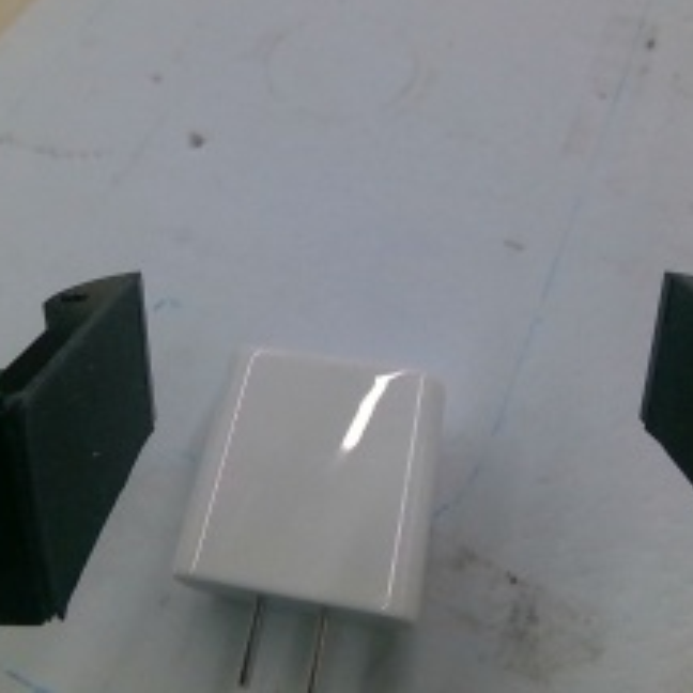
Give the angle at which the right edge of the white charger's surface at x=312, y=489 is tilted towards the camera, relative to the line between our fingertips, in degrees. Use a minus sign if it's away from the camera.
2
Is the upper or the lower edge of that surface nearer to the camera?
Lower.
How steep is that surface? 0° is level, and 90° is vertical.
2°.
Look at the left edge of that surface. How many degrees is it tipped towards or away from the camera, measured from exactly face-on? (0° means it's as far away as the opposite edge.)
4° away.
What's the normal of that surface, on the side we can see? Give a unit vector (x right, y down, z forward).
x=-0.02, y=-0.43, z=-0.90
